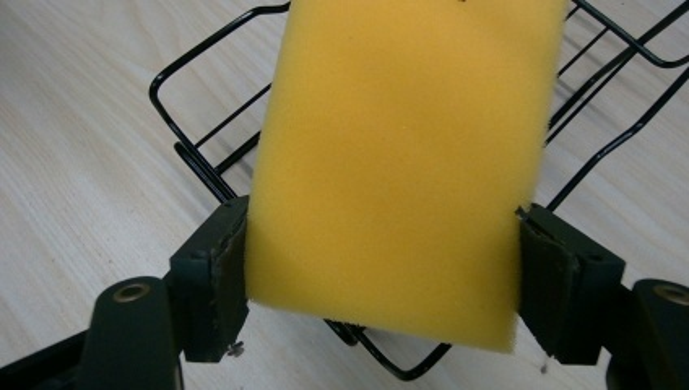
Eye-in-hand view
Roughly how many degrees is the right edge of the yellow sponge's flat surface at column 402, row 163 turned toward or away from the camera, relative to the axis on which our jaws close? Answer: 0 deg
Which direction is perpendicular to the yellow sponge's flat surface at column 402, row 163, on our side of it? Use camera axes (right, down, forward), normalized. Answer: (0.00, -0.02, -1.00)
